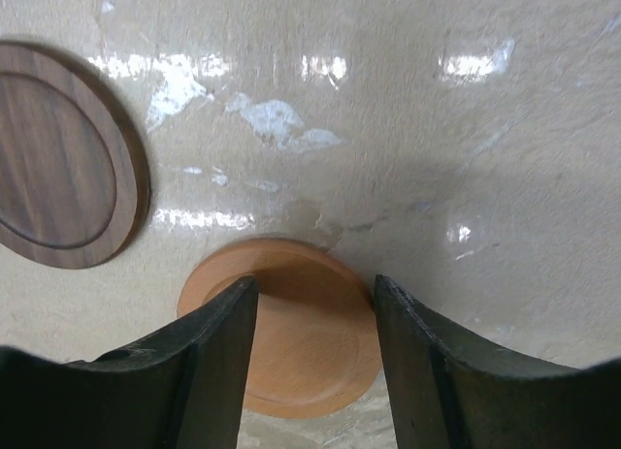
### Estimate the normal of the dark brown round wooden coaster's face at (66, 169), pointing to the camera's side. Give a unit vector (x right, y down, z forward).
x=-0.20, y=0.34, z=-0.92

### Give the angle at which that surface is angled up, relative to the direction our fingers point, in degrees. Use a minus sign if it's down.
28

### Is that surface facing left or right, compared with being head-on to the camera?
Left.

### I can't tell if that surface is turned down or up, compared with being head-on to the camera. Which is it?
Down.

